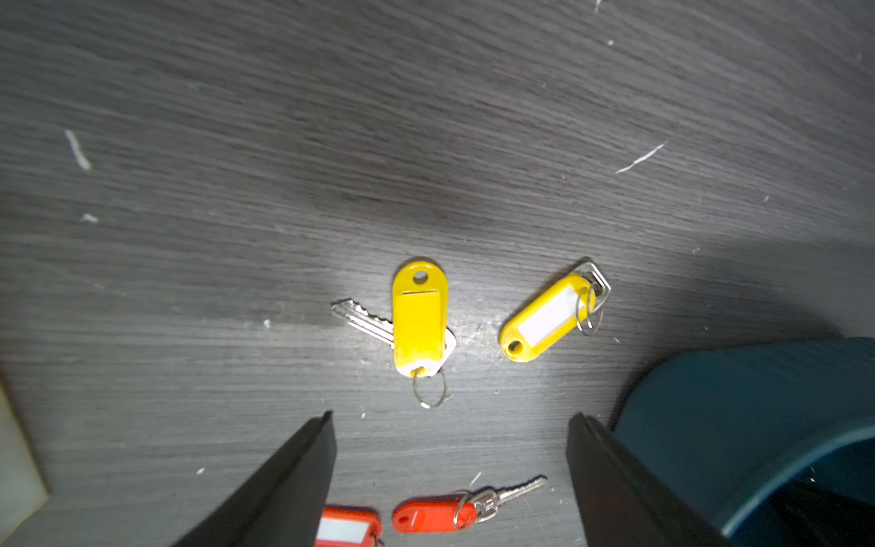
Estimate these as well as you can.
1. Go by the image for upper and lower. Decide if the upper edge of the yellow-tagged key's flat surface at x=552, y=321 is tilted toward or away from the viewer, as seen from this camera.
Toward
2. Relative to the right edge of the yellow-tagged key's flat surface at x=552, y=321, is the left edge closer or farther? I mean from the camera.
Closer
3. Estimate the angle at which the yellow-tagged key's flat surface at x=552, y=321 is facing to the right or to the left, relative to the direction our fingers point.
Right by 9 deg
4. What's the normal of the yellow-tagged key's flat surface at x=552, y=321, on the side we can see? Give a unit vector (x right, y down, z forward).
(0.13, 0.34, -0.93)
